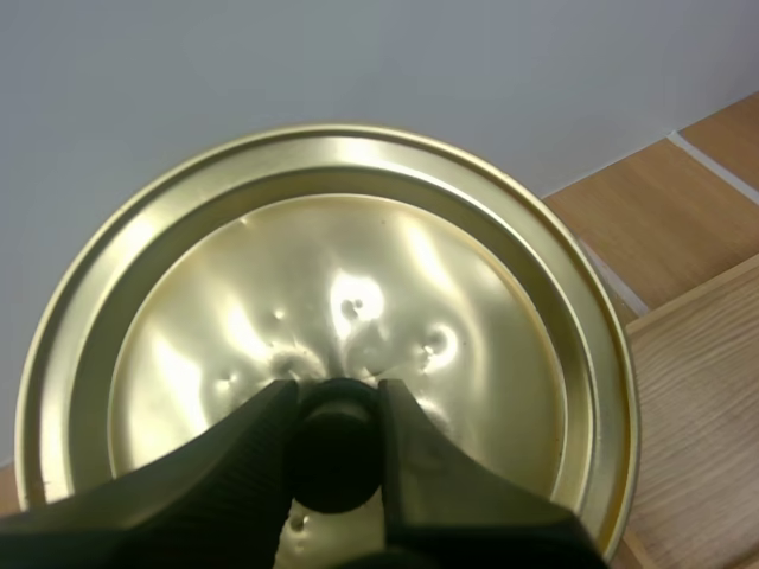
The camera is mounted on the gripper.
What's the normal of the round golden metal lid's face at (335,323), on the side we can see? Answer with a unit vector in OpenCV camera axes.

(-0.01, -0.06, -1.00)

